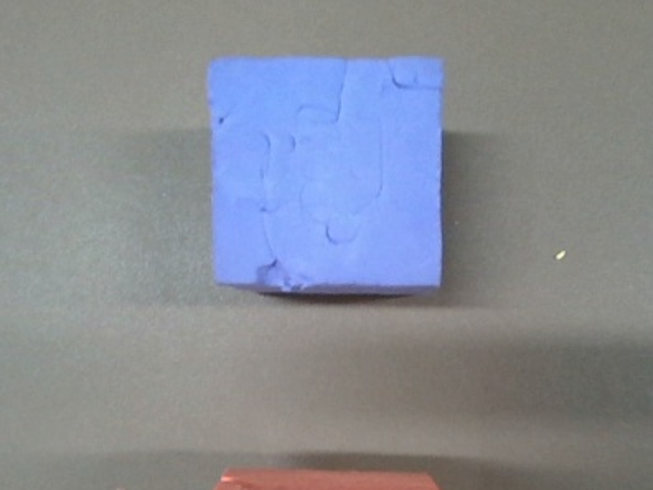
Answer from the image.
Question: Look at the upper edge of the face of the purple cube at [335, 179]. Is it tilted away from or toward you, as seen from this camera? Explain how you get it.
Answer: Normal (right, down, forward): x=-0.07, y=-0.10, z=-0.99
Result: away from me

